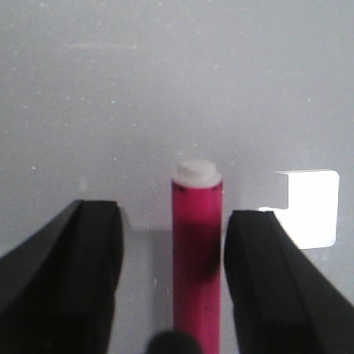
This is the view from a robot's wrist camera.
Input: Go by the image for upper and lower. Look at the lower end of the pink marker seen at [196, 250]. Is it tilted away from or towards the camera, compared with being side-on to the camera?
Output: away
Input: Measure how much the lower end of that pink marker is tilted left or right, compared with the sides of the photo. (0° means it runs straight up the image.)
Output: 0 degrees
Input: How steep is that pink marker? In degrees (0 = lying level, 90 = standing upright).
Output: 0 degrees
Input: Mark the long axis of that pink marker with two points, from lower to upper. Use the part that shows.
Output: [196, 353] and [197, 160]
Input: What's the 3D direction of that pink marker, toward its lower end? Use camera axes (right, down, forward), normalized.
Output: x=0.00, y=0.96, z=0.27
